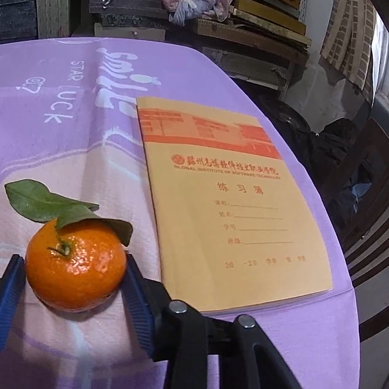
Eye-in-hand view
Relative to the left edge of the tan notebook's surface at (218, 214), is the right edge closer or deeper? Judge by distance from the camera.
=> Deeper.
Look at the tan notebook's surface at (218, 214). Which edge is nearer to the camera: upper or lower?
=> The lower edge.
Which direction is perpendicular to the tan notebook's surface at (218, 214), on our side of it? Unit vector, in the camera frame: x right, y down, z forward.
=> [0.32, -0.66, -0.68]
